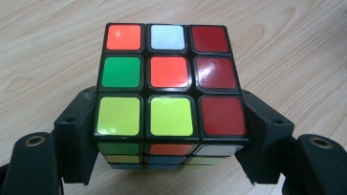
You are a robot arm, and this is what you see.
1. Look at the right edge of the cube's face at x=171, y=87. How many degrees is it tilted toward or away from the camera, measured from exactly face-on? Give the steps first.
Normal (right, down, forward): x=0.15, y=-0.43, z=-0.89
Result: away by 9°
